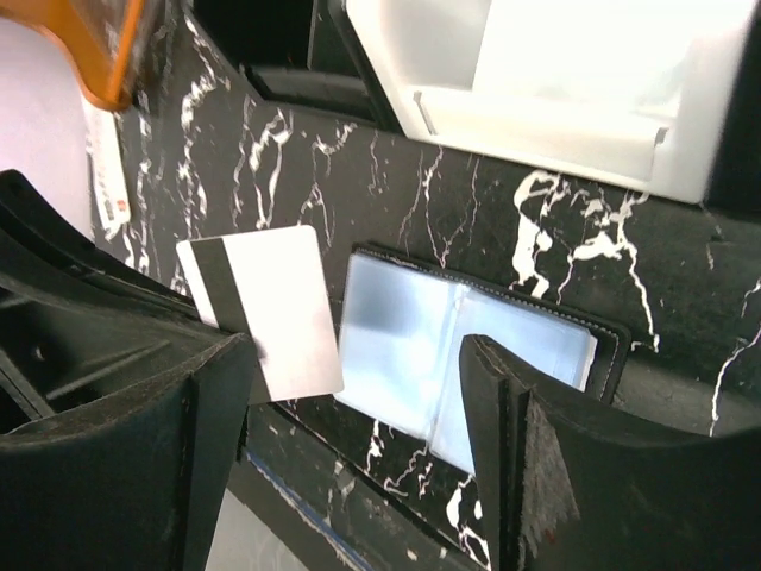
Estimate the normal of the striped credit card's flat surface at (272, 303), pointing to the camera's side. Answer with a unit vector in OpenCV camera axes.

(0.07, 0.47, -0.88)

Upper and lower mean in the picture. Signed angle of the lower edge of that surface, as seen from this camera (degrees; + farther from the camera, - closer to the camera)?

31

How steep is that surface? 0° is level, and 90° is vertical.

48°.

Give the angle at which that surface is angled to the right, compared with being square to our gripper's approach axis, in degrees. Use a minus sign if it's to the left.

3

